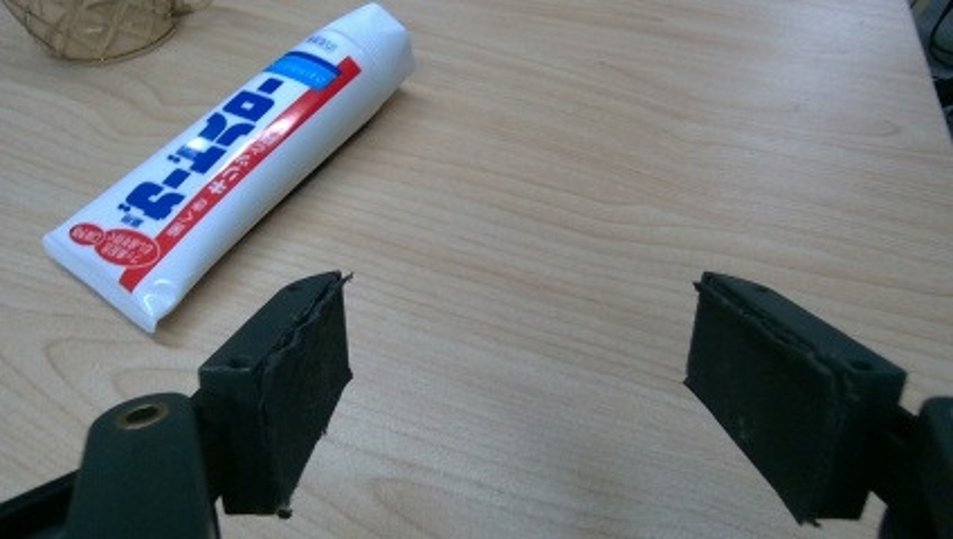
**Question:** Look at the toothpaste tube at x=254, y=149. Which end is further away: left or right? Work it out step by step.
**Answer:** Ends: left x=90, y=291; right x=401, y=24
Axis, right to left (right, down, forward): x=-0.59, y=0.73, z=-0.36
Result: the right end

